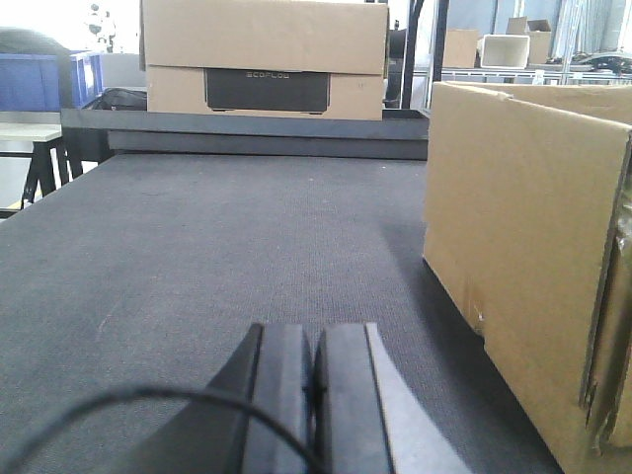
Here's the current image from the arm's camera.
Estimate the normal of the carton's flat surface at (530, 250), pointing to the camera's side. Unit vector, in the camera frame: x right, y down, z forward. x=-1.00, y=0.04, z=-0.05
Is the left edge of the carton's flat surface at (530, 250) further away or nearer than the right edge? further away
